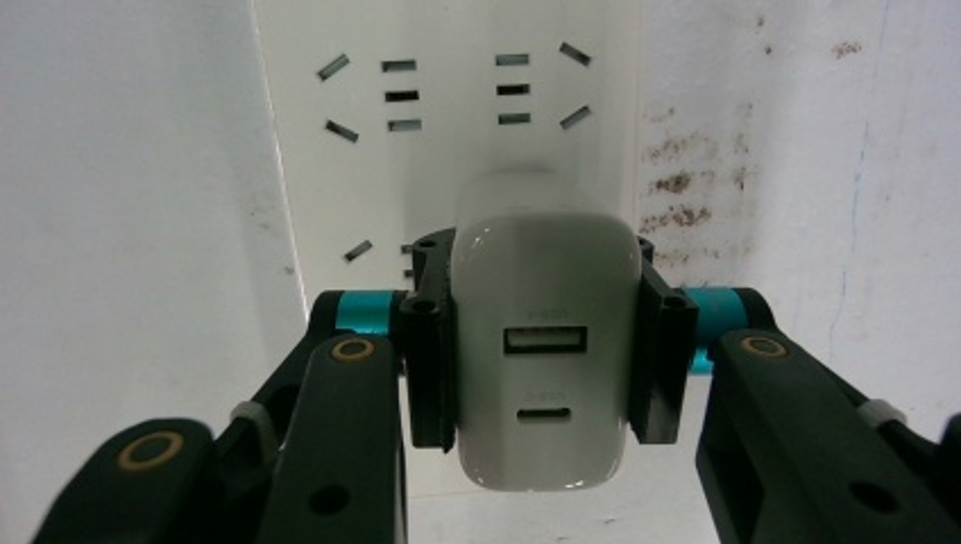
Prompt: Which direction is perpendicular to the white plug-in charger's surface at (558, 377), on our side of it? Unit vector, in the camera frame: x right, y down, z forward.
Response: (0.05, 0.27, -0.96)

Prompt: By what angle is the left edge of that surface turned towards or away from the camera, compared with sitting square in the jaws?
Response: 3° towards the camera

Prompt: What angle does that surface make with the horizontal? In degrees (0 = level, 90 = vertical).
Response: 2°

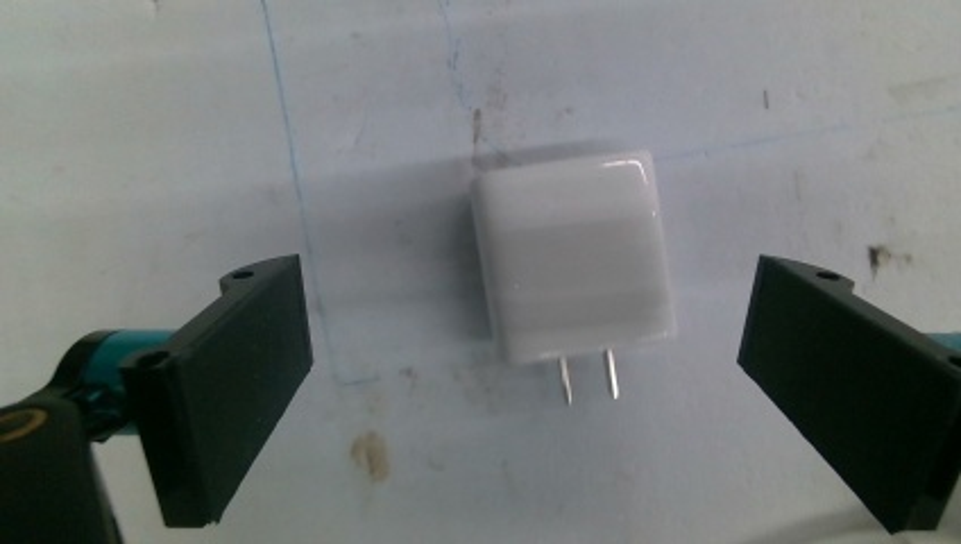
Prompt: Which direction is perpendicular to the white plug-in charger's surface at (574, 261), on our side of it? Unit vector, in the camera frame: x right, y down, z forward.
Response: (0.04, 0.05, -1.00)

